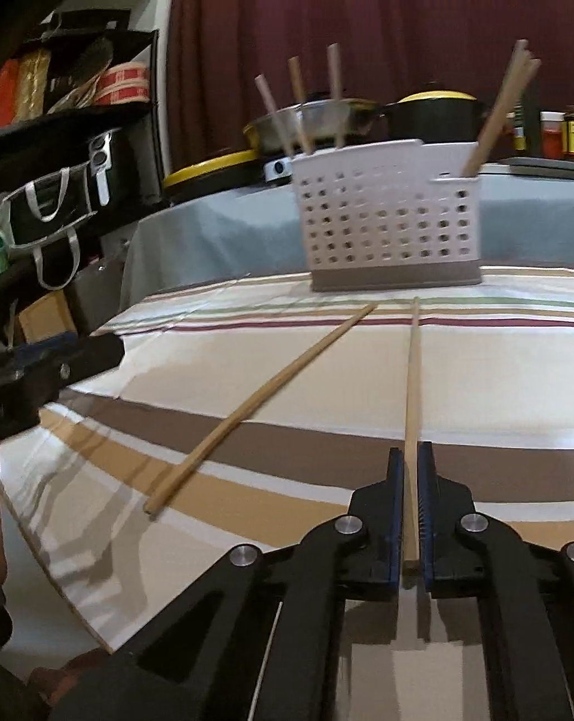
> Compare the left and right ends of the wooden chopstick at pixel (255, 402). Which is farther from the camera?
Right.
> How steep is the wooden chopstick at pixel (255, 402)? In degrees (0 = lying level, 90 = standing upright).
1 deg.
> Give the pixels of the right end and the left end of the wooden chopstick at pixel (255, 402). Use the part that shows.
(376, 301) and (144, 510)
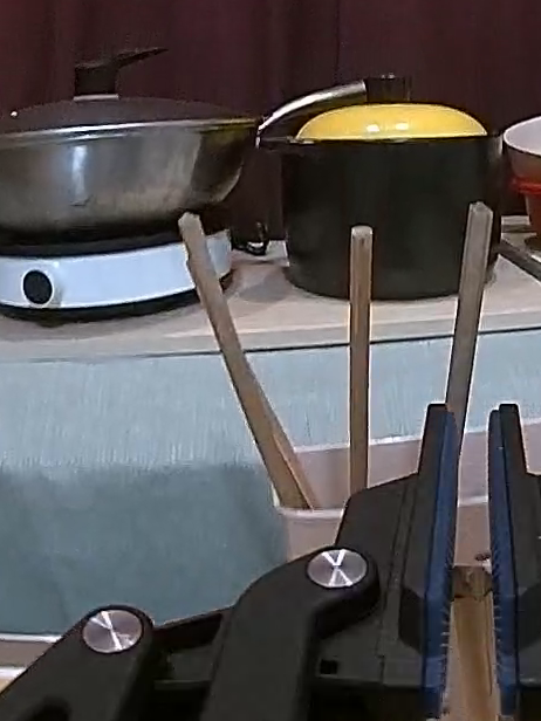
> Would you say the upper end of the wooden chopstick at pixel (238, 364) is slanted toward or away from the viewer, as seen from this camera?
Toward.
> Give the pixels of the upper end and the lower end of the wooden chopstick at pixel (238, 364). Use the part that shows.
(182, 215) and (302, 511)
